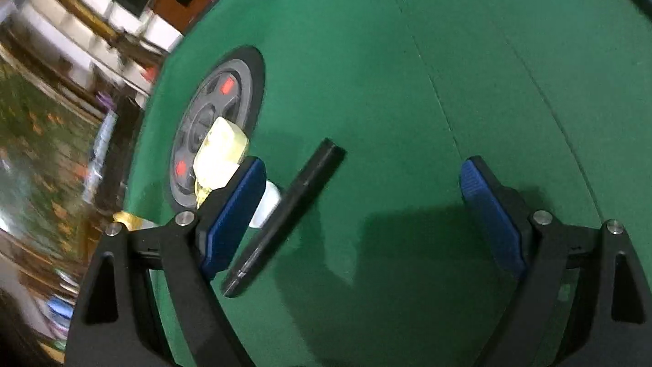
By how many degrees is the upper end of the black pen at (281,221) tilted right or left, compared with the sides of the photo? 36° right
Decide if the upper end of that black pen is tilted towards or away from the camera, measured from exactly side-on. towards
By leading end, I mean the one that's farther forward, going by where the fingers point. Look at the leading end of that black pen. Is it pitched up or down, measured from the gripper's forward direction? up
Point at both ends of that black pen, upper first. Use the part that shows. (336,144) and (226,297)
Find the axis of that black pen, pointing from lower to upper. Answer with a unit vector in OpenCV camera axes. (0.56, -0.79, -0.27)
